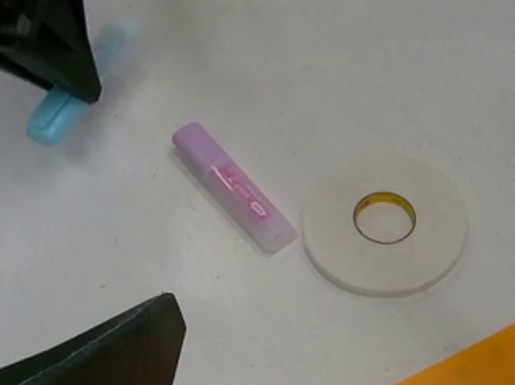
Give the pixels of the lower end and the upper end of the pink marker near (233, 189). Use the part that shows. (284, 248) and (179, 128)
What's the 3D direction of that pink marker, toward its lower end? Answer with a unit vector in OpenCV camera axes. (0.58, 0.66, -0.48)
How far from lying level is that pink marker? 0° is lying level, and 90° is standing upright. 4°
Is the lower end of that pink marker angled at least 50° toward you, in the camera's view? no
